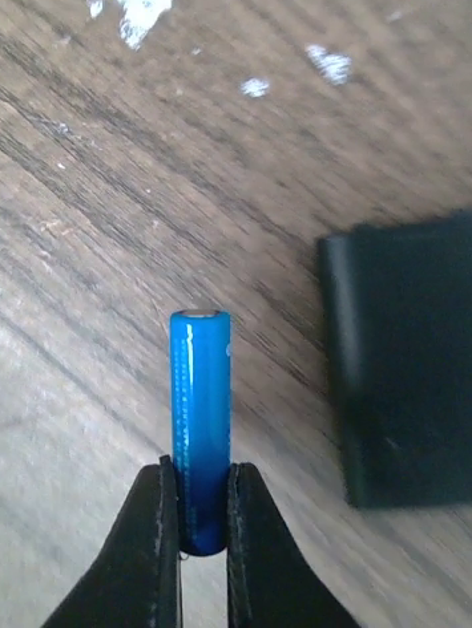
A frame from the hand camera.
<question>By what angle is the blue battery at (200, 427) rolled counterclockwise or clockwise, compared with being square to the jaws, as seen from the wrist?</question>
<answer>1 degree CCW</answer>
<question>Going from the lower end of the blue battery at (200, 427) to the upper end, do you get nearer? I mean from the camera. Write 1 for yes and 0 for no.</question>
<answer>1</answer>
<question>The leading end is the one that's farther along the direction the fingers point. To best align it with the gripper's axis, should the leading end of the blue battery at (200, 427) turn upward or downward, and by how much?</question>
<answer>turn it 74 degrees down</answer>
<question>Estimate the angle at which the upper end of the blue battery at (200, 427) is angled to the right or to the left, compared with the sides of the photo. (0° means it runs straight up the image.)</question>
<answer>2 degrees left</answer>
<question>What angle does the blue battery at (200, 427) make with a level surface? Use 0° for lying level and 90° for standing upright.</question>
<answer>1 degree</answer>
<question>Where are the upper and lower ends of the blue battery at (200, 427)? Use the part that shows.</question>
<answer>(196, 311) and (204, 555)</answer>
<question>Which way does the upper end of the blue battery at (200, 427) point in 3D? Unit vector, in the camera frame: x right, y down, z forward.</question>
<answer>(-0.02, -0.99, -0.17)</answer>
